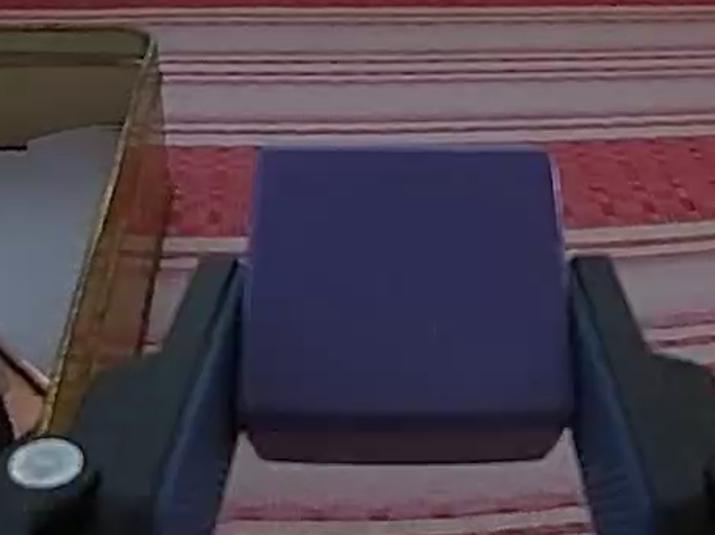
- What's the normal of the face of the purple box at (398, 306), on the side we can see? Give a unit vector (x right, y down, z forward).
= [-0.04, -0.44, -0.90]
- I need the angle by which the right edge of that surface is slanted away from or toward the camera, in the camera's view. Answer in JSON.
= {"direction": "none", "degrees": 0}
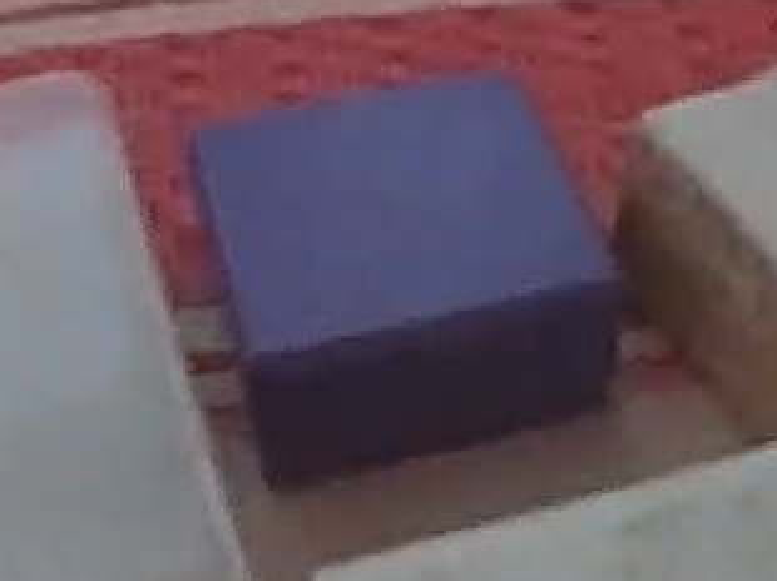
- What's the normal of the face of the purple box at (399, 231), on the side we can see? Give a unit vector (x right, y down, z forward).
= [-0.03, -0.69, -0.73]
